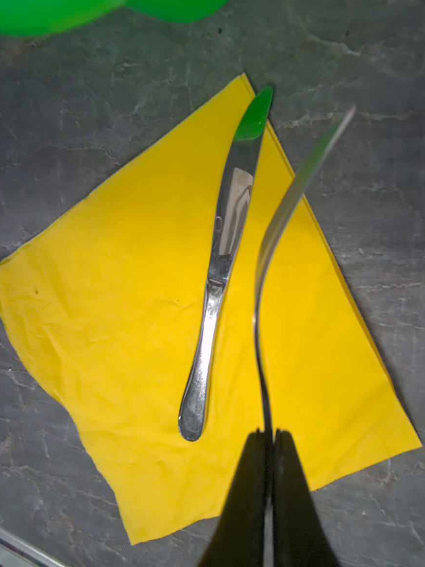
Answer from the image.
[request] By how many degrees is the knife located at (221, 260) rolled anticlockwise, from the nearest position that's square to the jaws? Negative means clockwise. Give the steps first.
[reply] Ends: upper (257, 82); lower (185, 440)
Axis, lower to upper (right, down, forward): x=0.19, y=-0.92, z=-0.34
Fingers: x=0.13, y=-0.50, z=0.86
Result: -14
